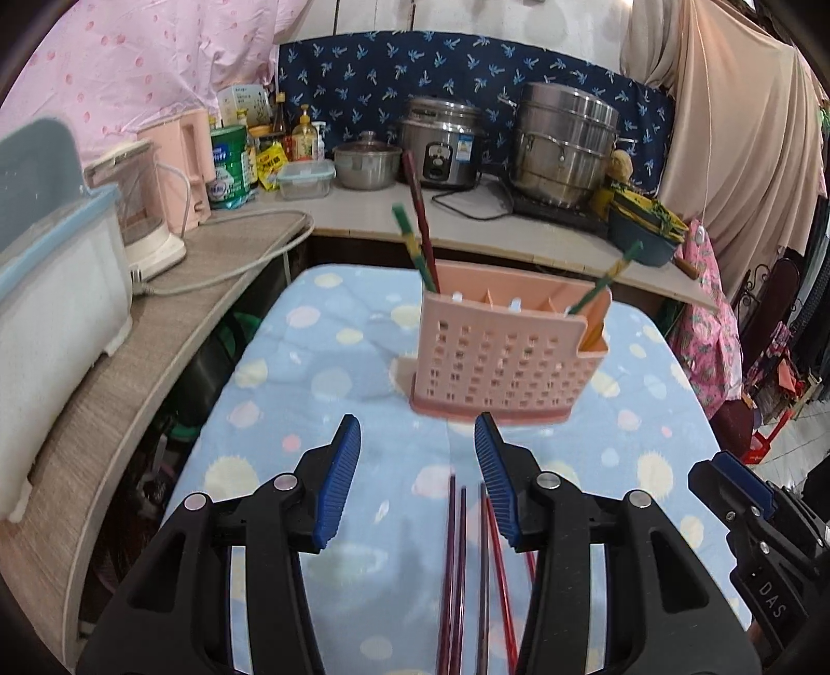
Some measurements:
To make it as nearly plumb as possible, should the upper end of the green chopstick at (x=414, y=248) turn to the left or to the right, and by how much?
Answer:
turn it 24° right
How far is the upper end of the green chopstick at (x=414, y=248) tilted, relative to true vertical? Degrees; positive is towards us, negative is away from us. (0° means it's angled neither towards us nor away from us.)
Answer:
6
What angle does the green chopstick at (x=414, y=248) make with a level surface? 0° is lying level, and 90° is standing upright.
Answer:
66°
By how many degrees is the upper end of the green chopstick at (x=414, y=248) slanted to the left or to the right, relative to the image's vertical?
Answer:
23° left
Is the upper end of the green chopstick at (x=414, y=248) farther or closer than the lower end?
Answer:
closer
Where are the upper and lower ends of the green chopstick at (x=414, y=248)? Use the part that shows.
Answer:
(x=395, y=204) and (x=432, y=293)
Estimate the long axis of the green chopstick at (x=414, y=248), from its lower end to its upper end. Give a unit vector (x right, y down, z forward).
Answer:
(-0.34, -0.65, -0.69)
